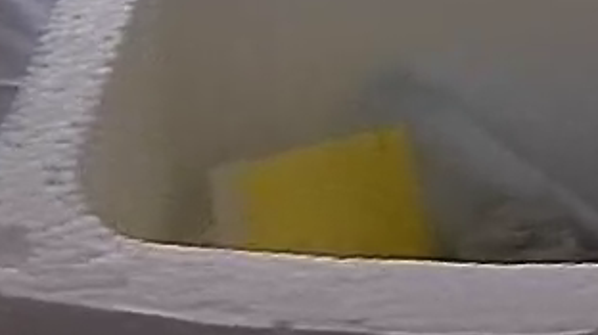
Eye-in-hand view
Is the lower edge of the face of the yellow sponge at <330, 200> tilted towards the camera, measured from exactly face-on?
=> yes
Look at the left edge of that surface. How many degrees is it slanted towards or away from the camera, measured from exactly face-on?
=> towards by 1°
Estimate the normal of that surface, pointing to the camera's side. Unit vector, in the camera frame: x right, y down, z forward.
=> [0.00, -0.29, -0.96]
